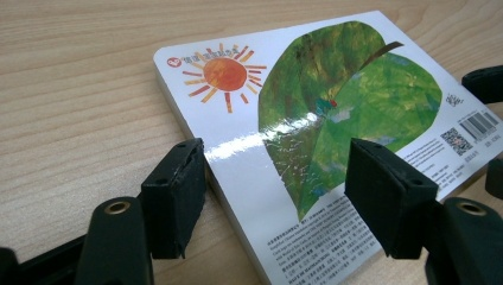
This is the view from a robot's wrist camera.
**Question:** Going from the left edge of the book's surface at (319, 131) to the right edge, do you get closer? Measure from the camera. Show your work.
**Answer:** Normal (right, down, forward): [0.19, -0.49, -0.85]
Result: No.

